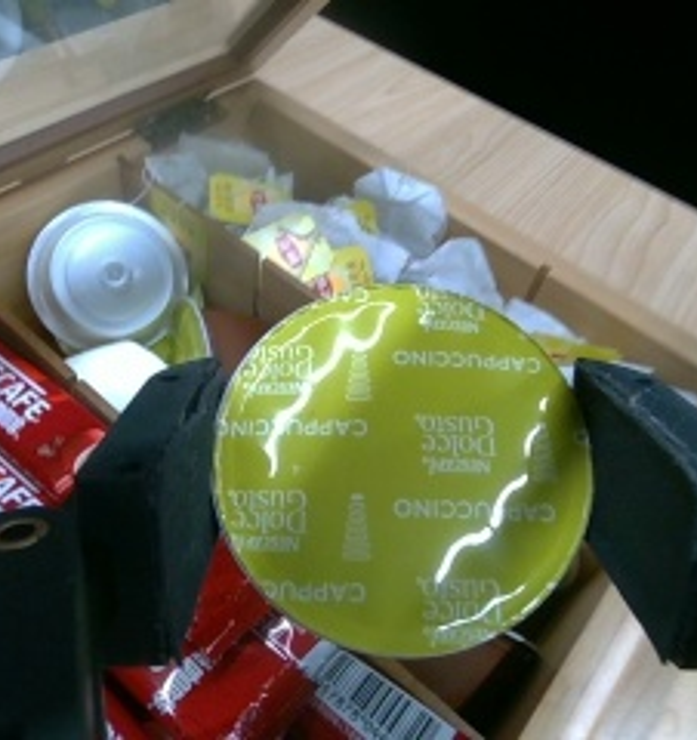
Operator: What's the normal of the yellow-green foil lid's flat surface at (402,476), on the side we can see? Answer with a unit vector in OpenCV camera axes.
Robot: x=0.06, y=-0.23, z=-0.97
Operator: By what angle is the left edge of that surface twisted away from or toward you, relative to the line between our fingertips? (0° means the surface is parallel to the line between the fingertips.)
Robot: Toward me by 2 deg.
